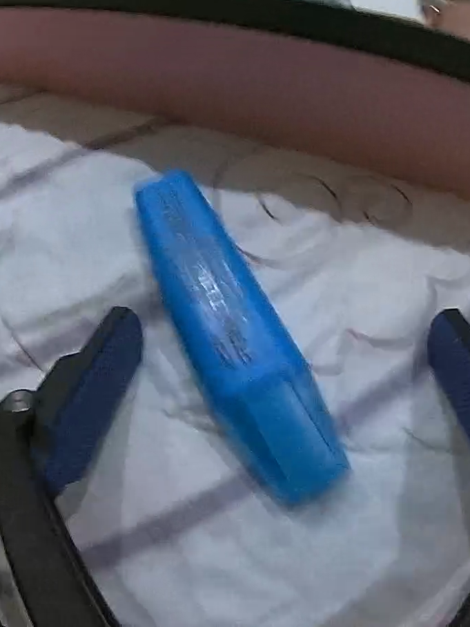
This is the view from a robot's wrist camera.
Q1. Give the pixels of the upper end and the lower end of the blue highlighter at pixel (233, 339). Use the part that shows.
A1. (158, 177) and (320, 493)

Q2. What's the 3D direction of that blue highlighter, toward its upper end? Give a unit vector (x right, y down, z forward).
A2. [-0.42, -0.82, 0.38]

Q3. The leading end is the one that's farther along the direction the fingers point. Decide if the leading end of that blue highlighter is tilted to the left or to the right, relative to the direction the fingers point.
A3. left

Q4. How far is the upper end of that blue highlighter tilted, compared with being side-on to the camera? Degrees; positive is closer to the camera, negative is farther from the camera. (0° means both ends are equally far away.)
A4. -23

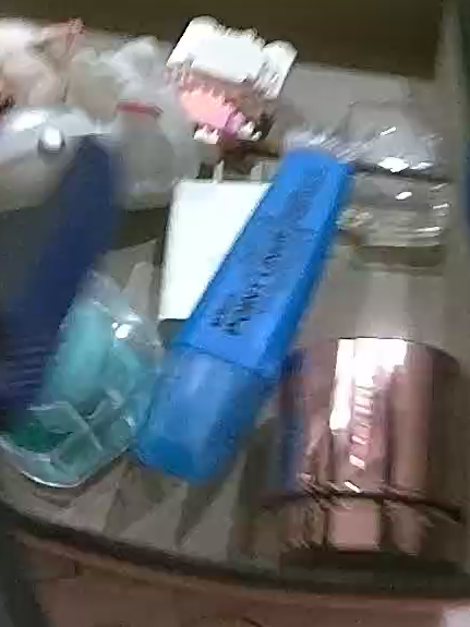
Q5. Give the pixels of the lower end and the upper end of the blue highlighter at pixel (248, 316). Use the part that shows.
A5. (164, 473) and (327, 153)

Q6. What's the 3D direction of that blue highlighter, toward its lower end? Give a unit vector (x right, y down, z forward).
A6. [-0.41, 0.81, -0.42]

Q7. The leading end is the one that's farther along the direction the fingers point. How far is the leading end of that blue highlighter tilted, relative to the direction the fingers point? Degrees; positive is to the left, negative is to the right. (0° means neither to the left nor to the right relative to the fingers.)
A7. -22

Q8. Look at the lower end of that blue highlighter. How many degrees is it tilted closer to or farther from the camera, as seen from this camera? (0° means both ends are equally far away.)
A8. closer by 27 degrees

